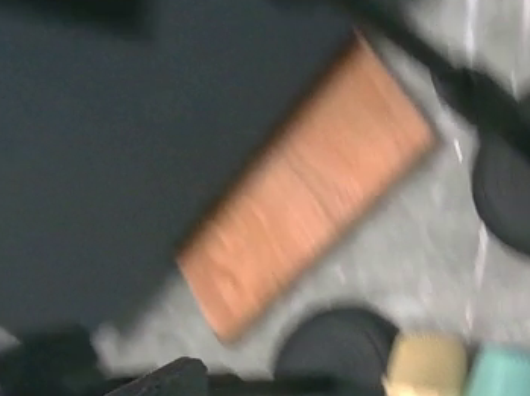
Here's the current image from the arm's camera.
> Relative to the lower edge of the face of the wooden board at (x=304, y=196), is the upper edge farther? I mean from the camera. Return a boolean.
True
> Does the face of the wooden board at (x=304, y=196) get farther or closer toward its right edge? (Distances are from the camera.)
Closer
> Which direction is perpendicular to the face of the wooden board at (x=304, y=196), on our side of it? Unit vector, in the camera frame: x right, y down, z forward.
(-0.65, -0.19, -0.74)
